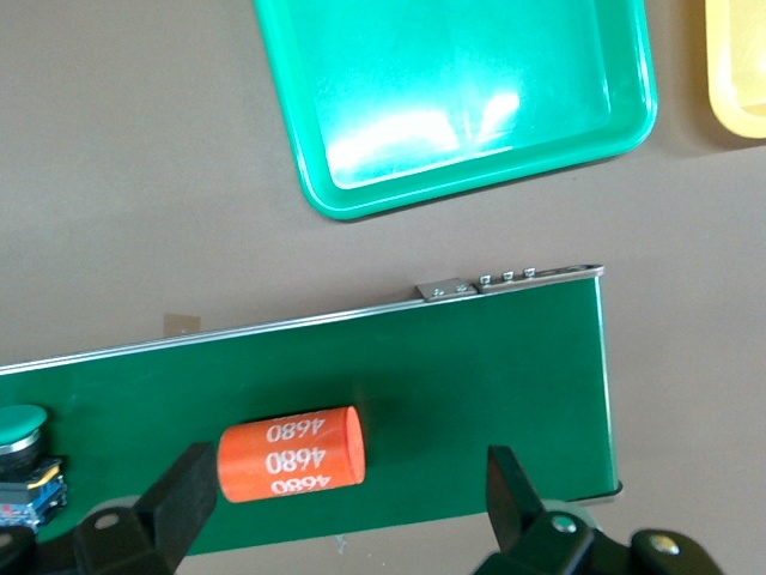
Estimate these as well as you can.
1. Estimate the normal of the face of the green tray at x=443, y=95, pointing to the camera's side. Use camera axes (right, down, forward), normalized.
x=-0.01, y=0.15, z=-0.99
